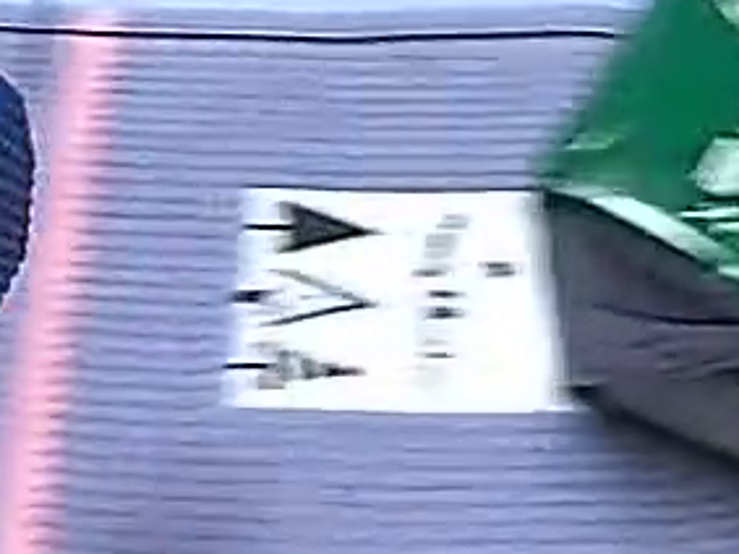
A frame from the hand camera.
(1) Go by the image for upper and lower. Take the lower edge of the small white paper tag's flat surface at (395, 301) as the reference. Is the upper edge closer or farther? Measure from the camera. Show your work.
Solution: Normal (right, down, forward): [-0.08, -0.46, -0.88]
Result: farther
